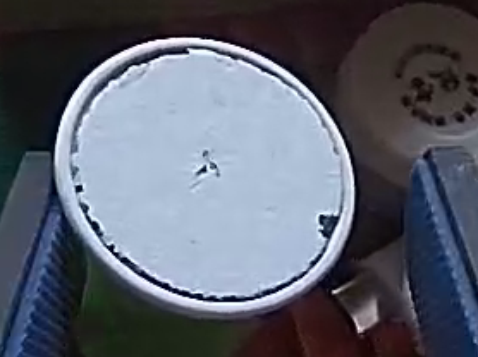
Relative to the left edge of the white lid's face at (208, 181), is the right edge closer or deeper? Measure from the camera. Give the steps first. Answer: Normal (right, down, forward): (0.20, -0.37, -0.91)
Result: Deeper
